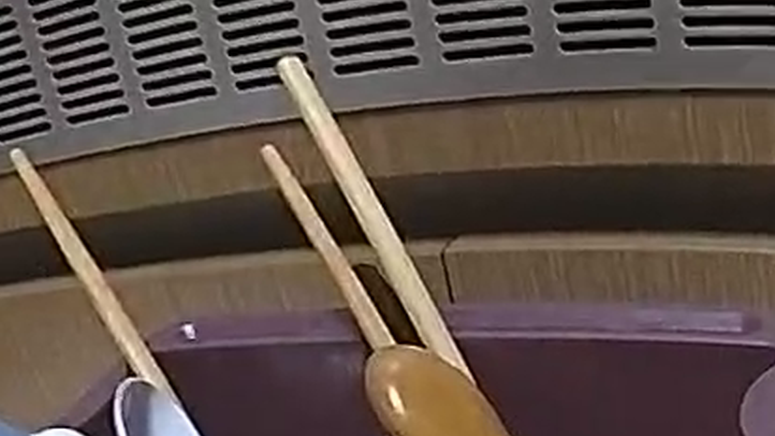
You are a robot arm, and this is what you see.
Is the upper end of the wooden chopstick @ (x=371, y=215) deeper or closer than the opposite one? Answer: Deeper
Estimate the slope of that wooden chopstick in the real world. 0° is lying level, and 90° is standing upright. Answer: 46 deg
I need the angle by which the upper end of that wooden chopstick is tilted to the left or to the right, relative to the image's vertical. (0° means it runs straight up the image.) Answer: 29 deg to the left
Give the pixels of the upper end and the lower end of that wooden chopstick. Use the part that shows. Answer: (x=282, y=57) and (x=457, y=377)
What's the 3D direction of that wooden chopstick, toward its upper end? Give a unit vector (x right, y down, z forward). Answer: (-0.43, -0.82, 0.38)
